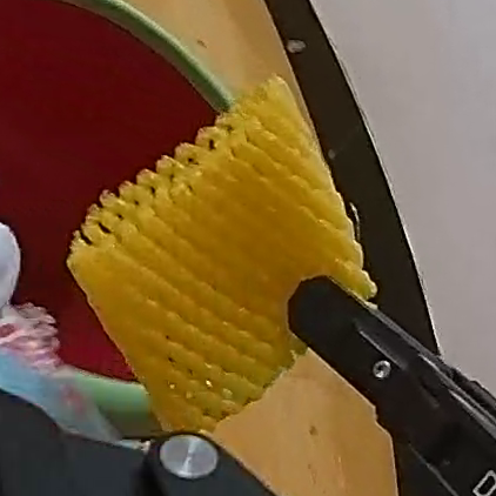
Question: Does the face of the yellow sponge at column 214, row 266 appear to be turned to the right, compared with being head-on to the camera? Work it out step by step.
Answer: Normal (right, down, forward): (0.42, 0.20, -0.89)
Result: Yes

